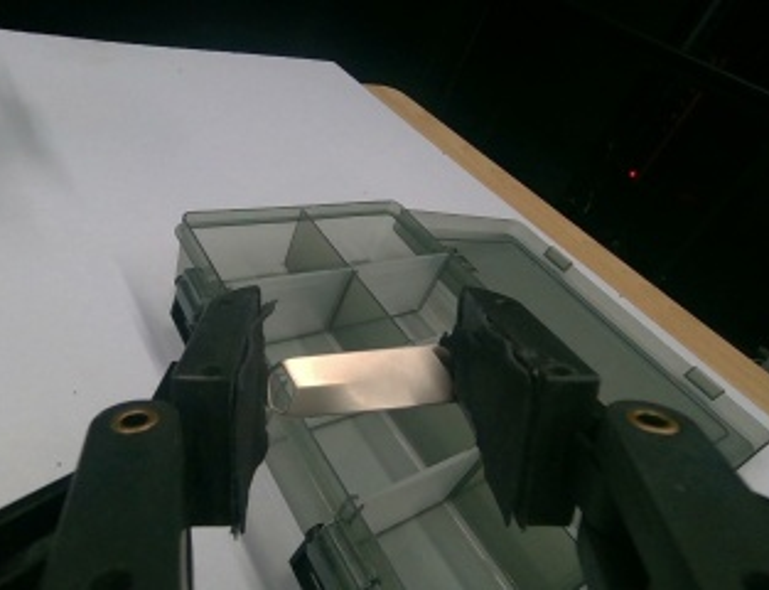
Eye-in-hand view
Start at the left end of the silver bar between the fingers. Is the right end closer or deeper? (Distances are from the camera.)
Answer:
deeper
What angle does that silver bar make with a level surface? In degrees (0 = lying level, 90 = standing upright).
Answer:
9 degrees
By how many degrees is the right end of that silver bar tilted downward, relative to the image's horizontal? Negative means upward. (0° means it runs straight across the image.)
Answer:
-3
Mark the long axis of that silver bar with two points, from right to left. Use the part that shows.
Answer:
[451, 378] and [267, 389]
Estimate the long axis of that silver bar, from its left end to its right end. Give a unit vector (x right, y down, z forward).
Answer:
x=0.95, y=-0.02, z=0.32
